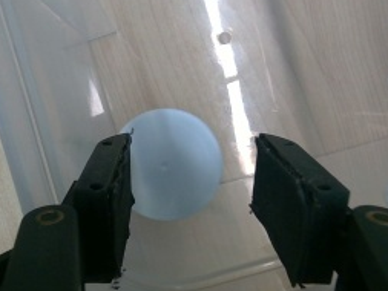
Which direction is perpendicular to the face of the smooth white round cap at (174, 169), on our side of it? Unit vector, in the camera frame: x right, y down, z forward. (0.10, 0.09, -0.99)
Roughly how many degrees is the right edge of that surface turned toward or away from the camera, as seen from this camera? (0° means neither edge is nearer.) away from the camera by 2 deg
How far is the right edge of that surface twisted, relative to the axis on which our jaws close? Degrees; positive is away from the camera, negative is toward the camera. 1
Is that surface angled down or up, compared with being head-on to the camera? down
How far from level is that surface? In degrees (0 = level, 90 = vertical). 2 deg
